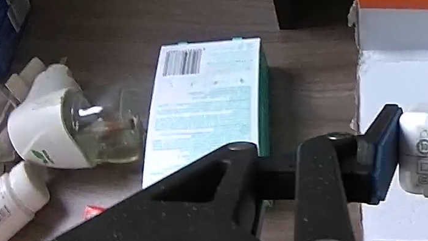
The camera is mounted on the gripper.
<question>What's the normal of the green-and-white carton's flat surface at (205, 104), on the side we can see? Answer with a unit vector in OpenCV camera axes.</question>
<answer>x=-0.29, y=-0.49, z=-0.82</answer>
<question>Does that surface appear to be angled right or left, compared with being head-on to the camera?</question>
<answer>left</answer>
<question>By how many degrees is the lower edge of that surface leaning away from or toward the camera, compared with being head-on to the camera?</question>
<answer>toward by 33 degrees</answer>
